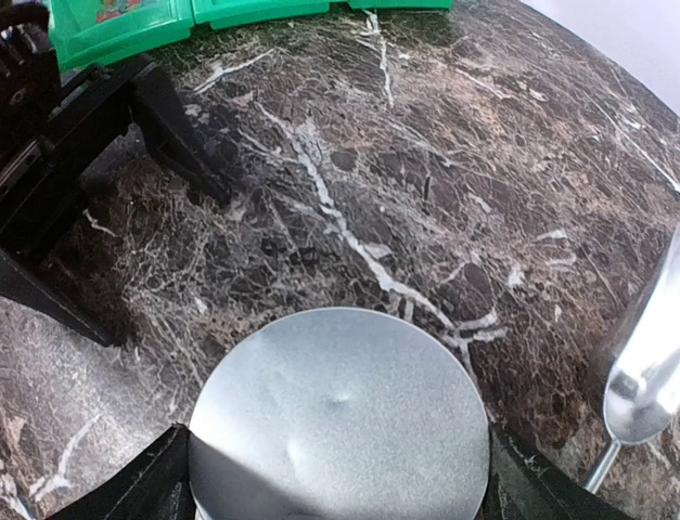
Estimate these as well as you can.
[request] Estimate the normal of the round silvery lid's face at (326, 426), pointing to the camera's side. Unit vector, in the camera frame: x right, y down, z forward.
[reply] x=0.01, y=-0.46, z=-0.89
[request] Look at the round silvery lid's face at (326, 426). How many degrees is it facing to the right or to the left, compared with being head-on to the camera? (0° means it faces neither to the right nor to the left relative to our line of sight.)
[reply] 1 degree left
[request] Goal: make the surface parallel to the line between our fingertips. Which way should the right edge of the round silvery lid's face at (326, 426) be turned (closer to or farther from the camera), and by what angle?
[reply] Turn it 1 degree closer to the camera
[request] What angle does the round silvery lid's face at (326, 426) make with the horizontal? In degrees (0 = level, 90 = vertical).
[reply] 4 degrees
